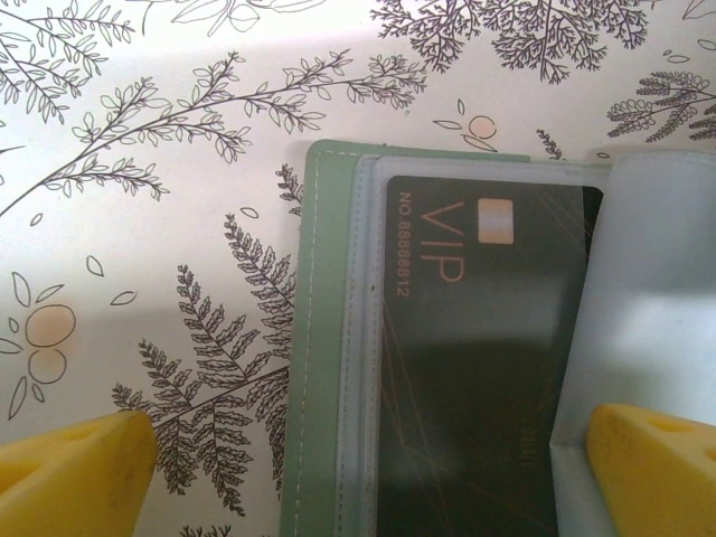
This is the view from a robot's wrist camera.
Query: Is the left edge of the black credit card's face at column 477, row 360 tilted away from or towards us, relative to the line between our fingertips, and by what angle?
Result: towards by 1 deg
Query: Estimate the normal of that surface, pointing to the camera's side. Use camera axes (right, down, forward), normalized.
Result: (-0.01, -0.20, -0.98)
